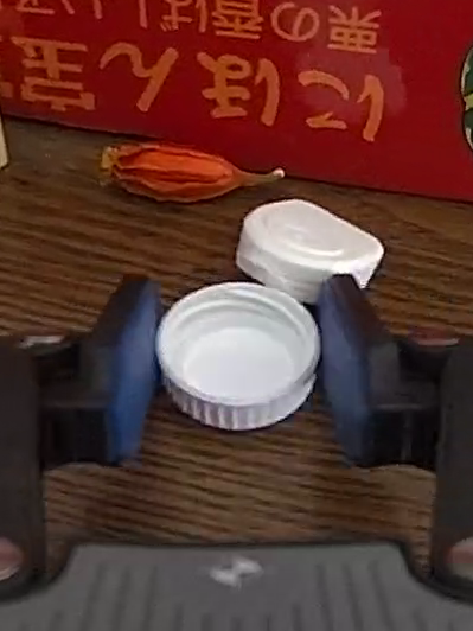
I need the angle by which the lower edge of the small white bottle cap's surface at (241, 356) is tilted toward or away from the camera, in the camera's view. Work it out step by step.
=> Normal (right, down, forward): x=0.13, y=0.06, z=-0.99
Result: Away by 6°.
